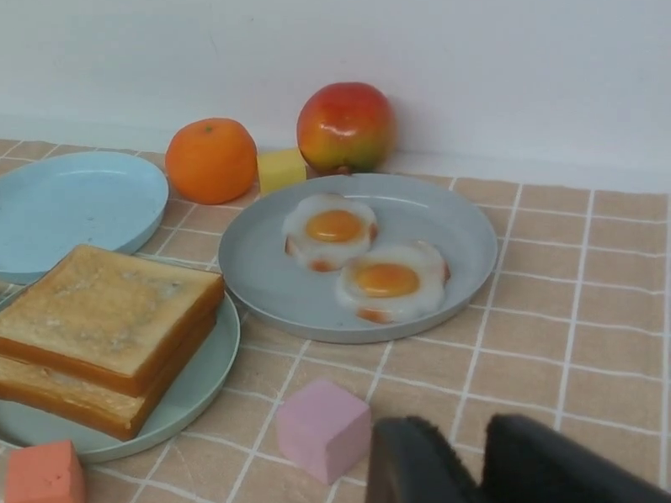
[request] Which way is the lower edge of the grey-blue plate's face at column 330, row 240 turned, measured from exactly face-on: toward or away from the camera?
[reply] toward the camera
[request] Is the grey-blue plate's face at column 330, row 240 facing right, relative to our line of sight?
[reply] nope
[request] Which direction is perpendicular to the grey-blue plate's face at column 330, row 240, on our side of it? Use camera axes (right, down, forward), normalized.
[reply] x=-0.09, y=-0.78, z=-0.61
